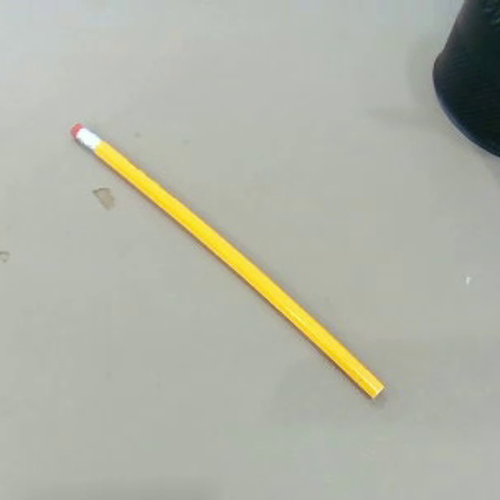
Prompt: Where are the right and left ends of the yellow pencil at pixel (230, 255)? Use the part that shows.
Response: (379, 392) and (73, 127)

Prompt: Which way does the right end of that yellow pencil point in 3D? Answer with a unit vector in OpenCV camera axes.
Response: (0.74, 0.64, -0.24)

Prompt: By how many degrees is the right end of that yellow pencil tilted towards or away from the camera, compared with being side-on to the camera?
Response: Towards by 16°

